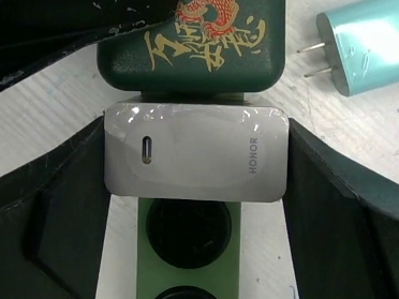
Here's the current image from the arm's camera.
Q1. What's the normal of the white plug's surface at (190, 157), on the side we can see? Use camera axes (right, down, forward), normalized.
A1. [-0.09, 0.19, -0.98]

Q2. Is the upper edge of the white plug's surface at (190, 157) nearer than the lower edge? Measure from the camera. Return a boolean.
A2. True

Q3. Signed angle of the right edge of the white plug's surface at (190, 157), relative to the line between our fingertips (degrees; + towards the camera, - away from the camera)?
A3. 5

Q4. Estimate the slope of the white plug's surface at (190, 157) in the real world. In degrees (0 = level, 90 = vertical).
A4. 9 degrees.

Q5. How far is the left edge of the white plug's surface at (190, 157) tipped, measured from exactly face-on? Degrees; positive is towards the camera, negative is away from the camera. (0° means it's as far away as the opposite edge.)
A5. -7

